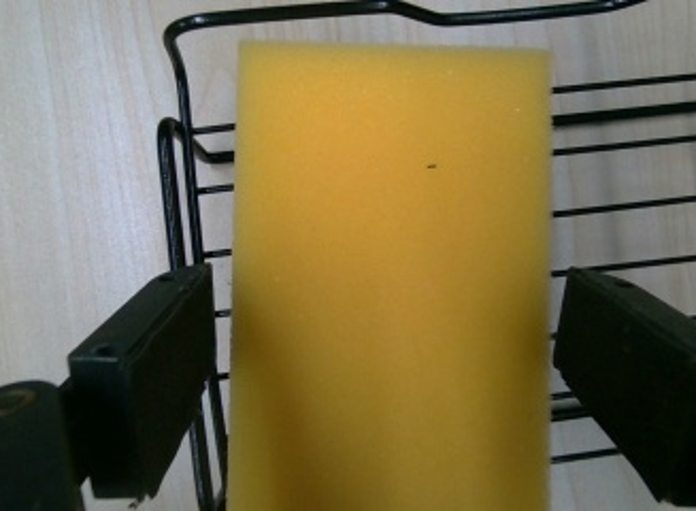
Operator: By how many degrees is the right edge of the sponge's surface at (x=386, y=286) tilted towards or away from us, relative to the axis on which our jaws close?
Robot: away from us by 1 degree
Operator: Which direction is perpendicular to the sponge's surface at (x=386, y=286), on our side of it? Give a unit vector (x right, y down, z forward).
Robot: (0.04, -0.03, -1.00)
